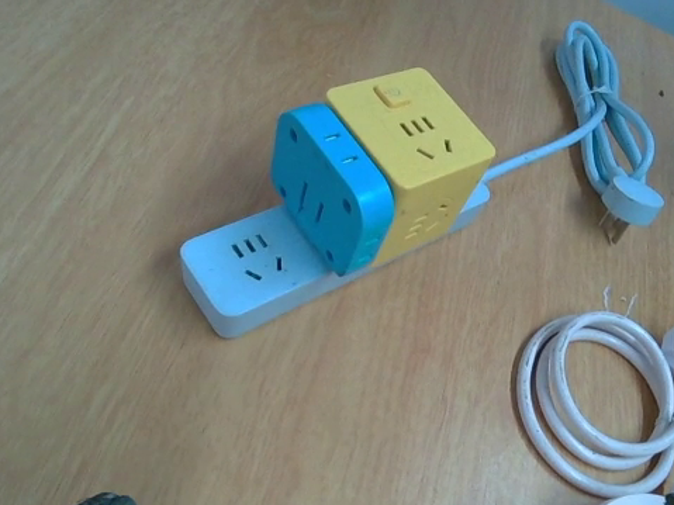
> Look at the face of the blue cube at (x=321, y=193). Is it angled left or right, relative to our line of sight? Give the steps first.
Normal (right, down, forward): [-0.81, 0.36, -0.46]
Result: Left.
